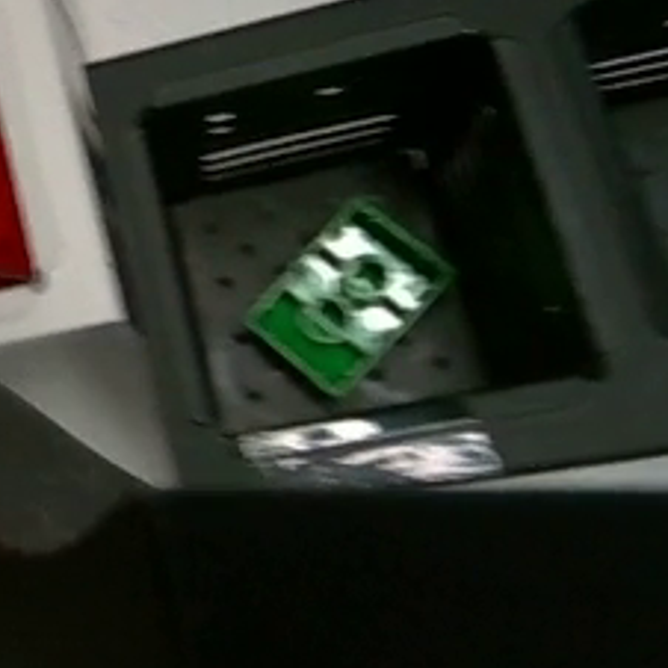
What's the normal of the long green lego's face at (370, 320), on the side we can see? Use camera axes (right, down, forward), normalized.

(0.03, -0.16, -0.99)

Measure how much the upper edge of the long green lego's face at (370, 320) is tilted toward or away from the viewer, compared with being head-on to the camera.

Away by 10 degrees

